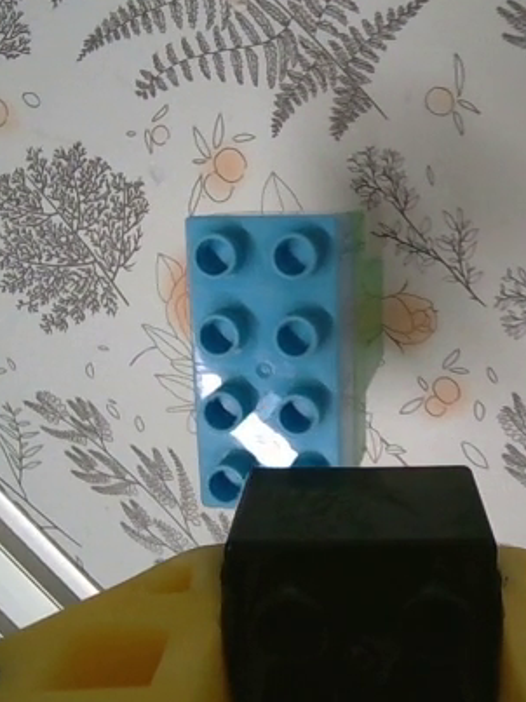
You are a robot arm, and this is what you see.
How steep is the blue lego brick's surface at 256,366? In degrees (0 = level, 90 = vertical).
2°

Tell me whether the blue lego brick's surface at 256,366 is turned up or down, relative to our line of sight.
down

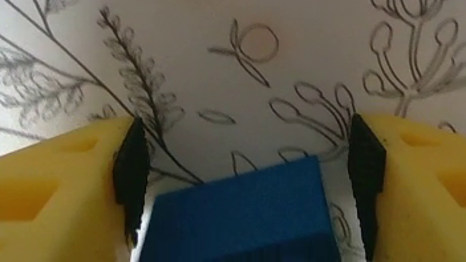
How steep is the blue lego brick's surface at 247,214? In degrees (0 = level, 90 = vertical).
80°

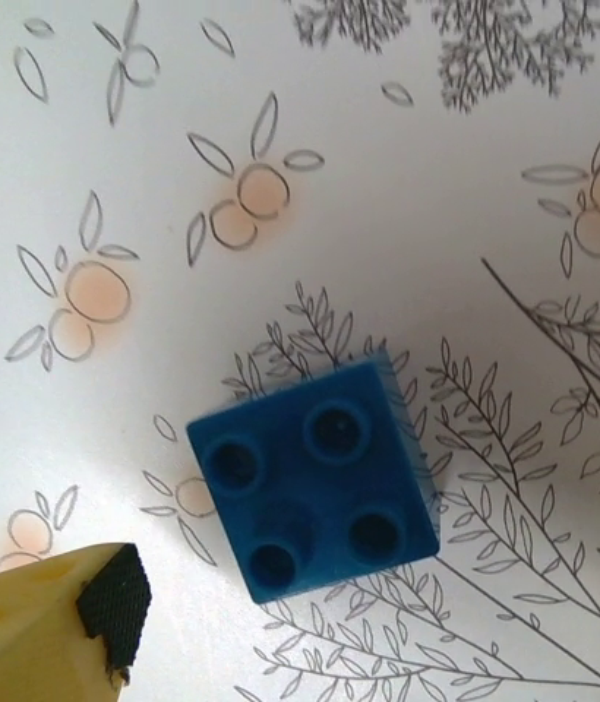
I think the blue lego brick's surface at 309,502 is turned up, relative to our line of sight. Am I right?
no

